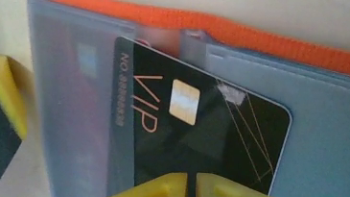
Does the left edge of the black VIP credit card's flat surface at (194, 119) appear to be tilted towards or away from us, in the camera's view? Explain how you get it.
Normal (right, down, forward): x=-0.63, y=0.34, z=-0.70
Result: Away from us.
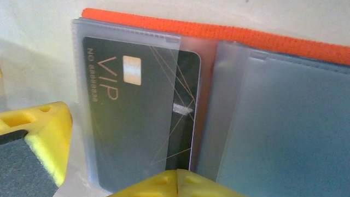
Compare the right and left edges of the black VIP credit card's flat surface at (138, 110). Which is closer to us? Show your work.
Normal (right, down, forward): x=-0.46, y=0.32, z=-0.83
Result: The right edge.
